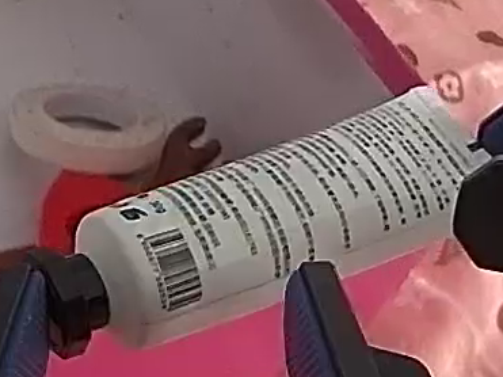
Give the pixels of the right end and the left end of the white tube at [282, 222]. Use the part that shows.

[477, 137] and [83, 300]

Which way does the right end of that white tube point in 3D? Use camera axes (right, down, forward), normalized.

(0.79, -0.30, 0.54)

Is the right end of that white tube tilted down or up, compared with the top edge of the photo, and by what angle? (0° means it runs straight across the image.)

up by 23 degrees

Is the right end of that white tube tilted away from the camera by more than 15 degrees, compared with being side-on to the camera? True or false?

true

